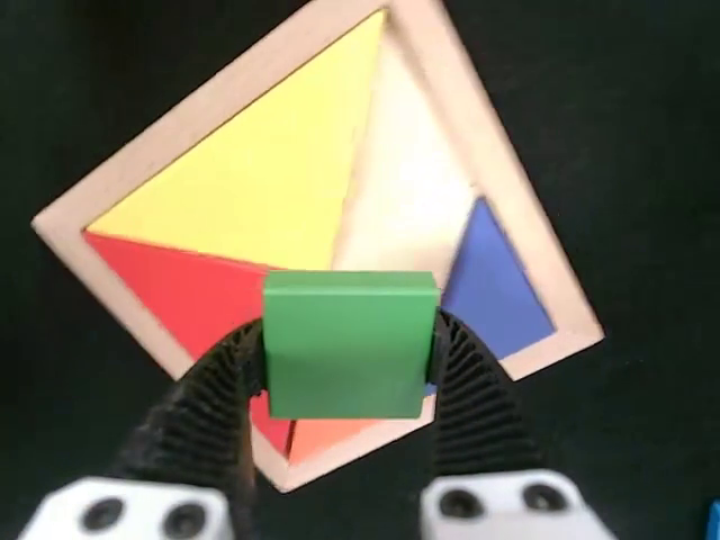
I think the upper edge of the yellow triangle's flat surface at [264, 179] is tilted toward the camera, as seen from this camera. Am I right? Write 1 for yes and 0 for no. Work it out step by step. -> Normal (right, down, forward): [0.00, 0.38, -0.92]
Result: 1
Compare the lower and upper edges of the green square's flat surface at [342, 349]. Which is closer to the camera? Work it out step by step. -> Normal (right, down, forward): [0.03, 0.45, -0.89]
Result: The upper edge
